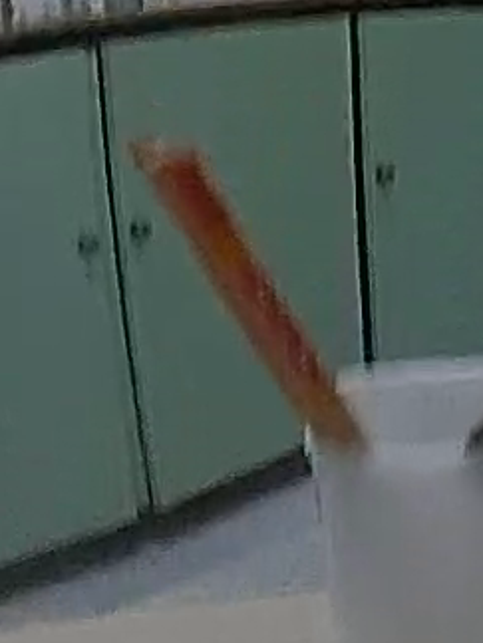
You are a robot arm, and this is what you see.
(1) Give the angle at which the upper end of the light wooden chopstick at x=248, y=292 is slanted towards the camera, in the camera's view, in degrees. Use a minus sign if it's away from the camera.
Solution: 31
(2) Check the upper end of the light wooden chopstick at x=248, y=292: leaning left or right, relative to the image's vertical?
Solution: Left.
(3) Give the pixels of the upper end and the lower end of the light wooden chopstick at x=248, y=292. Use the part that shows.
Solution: x=148, y=131 and x=350, y=454
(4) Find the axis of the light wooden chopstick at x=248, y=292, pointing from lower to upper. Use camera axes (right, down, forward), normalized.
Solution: [-0.46, -0.72, -0.52]
